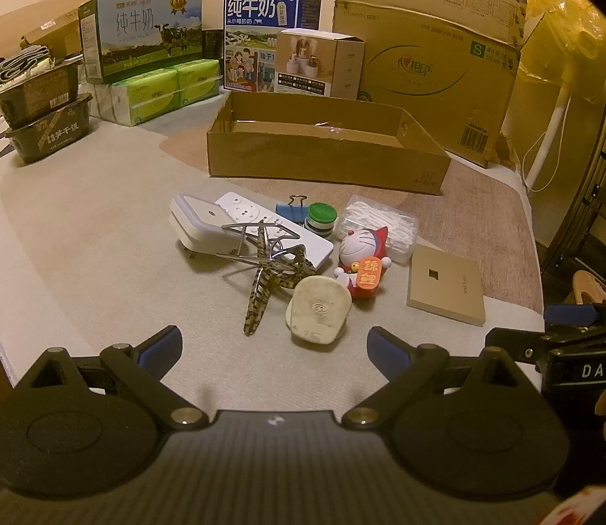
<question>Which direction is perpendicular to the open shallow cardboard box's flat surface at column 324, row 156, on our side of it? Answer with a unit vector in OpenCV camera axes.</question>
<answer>(0.05, 0.75, -0.66)</answer>
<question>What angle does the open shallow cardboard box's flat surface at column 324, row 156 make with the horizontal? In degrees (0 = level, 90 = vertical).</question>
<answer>89°</answer>
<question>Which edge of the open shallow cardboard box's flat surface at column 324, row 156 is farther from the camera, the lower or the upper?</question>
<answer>The lower edge</answer>
